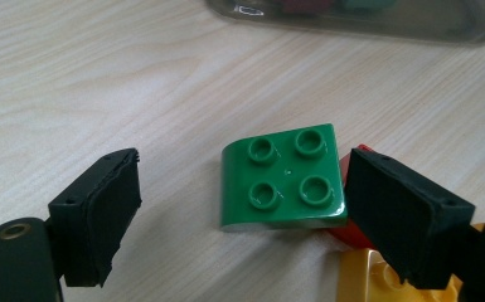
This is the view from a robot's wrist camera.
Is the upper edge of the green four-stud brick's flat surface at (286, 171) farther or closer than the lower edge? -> farther
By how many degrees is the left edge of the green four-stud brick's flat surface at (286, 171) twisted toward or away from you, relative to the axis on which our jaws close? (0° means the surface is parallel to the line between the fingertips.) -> 14° away from me
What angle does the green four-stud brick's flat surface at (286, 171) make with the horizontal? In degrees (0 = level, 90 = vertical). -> 20°
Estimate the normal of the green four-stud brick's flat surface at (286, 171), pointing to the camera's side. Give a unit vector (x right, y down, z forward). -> (-0.16, -0.35, -0.92)
